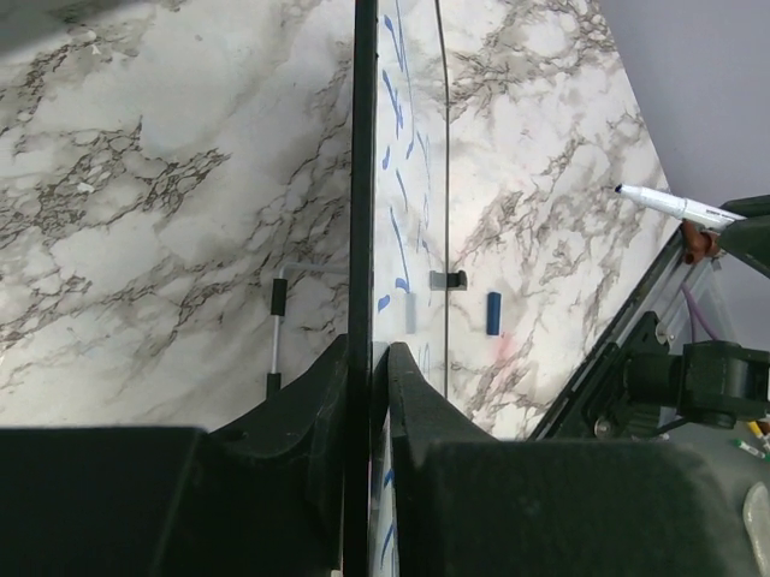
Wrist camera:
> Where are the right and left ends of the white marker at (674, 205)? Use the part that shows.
(739, 226) and (616, 187)
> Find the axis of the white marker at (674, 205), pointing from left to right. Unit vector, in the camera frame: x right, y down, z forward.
x=0.94, y=0.33, z=-0.09
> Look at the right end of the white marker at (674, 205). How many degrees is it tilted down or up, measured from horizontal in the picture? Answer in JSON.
{"direction": "down", "degrees": 18}
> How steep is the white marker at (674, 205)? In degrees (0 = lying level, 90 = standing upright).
35 deg
